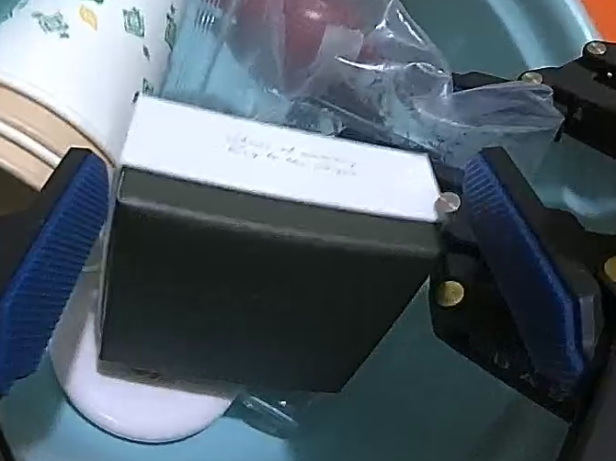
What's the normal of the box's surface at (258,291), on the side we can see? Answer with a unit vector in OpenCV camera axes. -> x=0.05, y=0.73, z=-0.69
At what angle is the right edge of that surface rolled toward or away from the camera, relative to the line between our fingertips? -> 0°
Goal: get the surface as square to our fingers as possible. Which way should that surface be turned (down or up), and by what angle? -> turn it up by 8°
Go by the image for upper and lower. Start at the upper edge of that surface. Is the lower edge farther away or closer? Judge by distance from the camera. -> farther away
